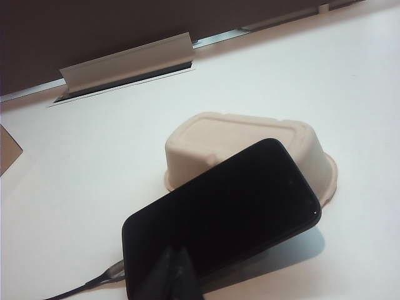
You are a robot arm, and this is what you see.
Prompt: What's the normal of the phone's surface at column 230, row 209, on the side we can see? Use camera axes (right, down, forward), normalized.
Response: x=-0.46, y=-0.47, z=-0.75

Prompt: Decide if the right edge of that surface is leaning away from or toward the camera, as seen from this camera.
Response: toward

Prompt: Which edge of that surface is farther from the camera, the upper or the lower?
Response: upper

